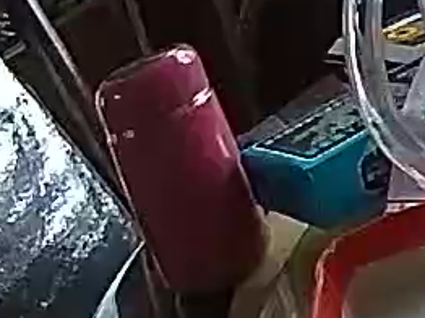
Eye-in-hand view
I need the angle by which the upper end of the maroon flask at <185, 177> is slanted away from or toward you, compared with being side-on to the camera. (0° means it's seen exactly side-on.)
Toward me by 9°.
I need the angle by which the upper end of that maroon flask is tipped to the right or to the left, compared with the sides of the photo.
To the left by 20°.
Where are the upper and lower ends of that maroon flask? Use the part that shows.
<145, 57> and <231, 296>
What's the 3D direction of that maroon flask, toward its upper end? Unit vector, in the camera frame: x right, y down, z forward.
[-0.36, -0.92, -0.14]
